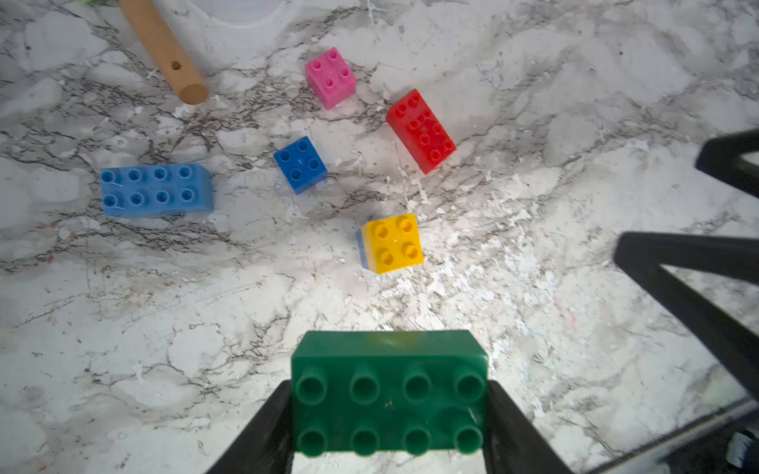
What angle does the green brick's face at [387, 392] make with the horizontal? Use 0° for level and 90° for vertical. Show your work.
Normal (right, down, forward): [-0.04, 0.13, -0.99]
Up: [0.18, -0.07, -0.98]
Result: 17 degrees.
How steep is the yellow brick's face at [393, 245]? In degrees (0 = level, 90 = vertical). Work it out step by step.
Normal (right, down, forward): [0.13, 0.00, -0.99]
Up: [0.18, -0.07, -0.98]
Result: 5 degrees.
